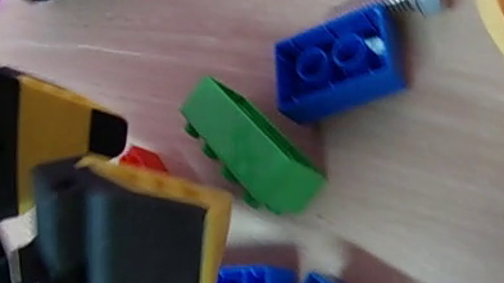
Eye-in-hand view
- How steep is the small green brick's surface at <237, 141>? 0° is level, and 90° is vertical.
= 1 deg
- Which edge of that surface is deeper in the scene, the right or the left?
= The left edge
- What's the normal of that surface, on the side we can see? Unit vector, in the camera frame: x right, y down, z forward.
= (-0.57, -0.26, -0.78)
